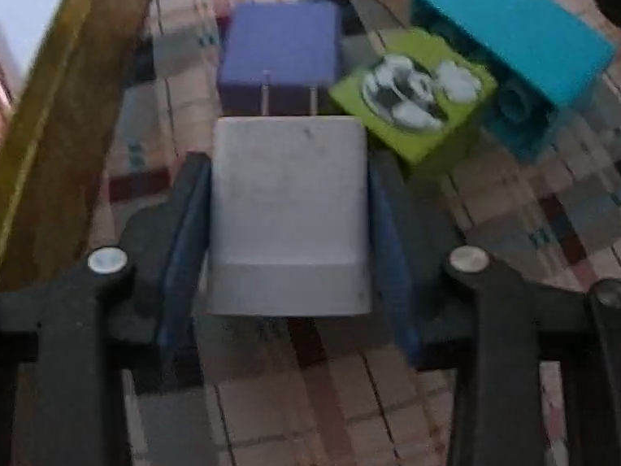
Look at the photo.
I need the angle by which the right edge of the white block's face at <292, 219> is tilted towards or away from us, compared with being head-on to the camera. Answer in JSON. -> {"direction": "towards", "degrees": 2}
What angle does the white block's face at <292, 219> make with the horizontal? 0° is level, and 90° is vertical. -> 14 degrees
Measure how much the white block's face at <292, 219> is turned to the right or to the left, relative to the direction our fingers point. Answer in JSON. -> {"direction": "left", "degrees": 5}
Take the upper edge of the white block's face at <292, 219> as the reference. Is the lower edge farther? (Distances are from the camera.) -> no
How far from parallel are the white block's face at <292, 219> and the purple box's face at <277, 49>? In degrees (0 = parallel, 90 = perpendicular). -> 14 degrees
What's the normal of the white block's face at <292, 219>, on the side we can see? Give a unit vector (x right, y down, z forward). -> (0.00, -0.14, -0.99)
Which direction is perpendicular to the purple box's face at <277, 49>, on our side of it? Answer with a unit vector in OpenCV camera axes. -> (-0.02, -0.37, -0.93)
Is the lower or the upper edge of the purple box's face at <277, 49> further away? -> upper
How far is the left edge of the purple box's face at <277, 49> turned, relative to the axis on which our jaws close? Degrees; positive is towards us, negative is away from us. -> -4
